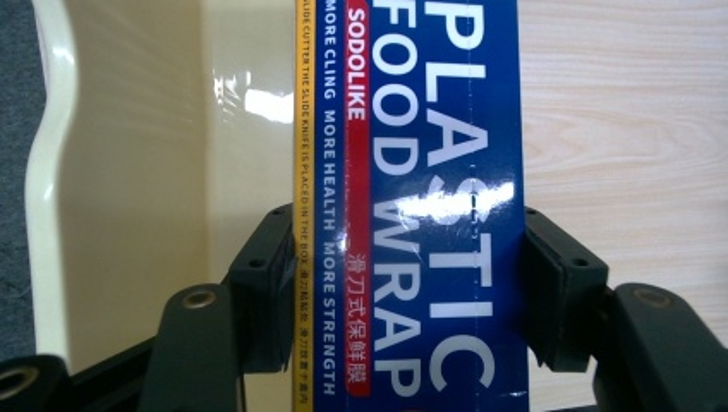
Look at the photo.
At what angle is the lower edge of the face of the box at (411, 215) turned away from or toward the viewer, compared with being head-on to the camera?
Toward by 4°
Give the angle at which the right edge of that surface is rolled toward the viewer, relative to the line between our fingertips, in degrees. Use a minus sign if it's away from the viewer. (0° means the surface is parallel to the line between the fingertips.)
-4
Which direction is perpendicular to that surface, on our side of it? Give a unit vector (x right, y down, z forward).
x=0.06, y=-0.09, z=-0.99
